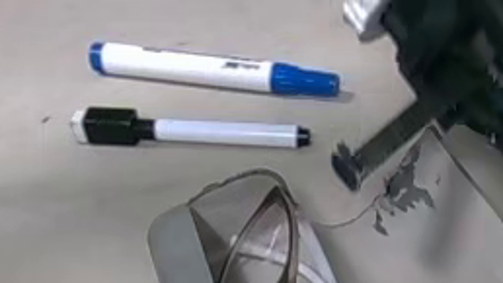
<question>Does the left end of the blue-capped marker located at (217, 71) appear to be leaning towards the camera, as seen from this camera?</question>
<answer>no</answer>
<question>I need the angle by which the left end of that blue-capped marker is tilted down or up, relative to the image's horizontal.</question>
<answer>7 degrees up</answer>
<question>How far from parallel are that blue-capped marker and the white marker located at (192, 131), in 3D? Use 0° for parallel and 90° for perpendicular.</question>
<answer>11 degrees</answer>
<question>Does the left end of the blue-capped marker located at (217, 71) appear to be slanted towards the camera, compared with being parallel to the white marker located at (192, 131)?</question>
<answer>no</answer>
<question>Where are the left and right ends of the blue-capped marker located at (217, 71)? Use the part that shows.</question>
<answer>(90, 56) and (339, 86)</answer>
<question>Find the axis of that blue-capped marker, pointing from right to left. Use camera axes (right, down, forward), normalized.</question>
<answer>x=-0.92, y=-0.12, z=0.37</answer>
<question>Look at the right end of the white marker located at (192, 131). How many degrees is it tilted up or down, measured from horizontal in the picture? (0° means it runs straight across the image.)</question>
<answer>3 degrees down</answer>
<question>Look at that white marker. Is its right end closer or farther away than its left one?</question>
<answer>closer</answer>
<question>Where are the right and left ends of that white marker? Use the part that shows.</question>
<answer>(309, 138) and (71, 124)</answer>
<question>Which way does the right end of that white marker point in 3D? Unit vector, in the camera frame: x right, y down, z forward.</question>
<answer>x=0.98, y=0.05, z=-0.20</answer>
